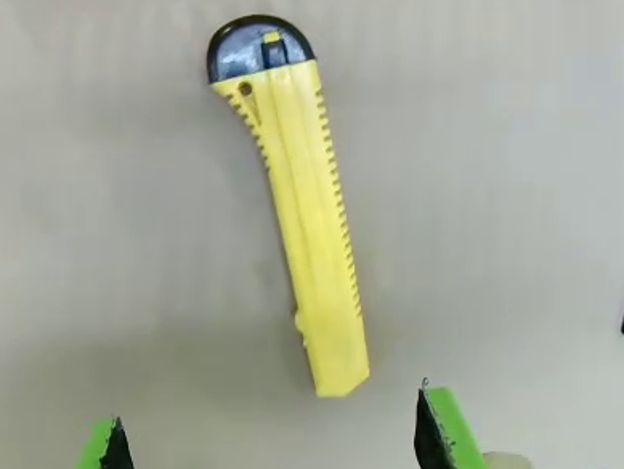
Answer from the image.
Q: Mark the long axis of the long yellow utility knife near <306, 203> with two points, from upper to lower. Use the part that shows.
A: <255, 14> and <351, 393>
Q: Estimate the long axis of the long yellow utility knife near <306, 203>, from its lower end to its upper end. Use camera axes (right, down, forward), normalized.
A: x=-0.23, y=-0.94, z=-0.26
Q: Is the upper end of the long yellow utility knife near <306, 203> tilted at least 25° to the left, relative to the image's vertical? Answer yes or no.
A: no
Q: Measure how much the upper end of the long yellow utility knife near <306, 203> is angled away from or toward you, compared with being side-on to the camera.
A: toward by 13°
